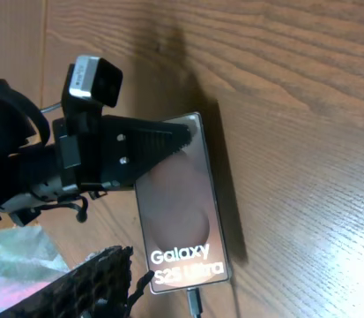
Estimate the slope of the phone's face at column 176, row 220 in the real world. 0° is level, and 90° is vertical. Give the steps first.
Normal (right, down, forward): (-0.35, -0.08, -0.93)
Up: (-0.81, 0.06, -0.59)
Result: 34 degrees
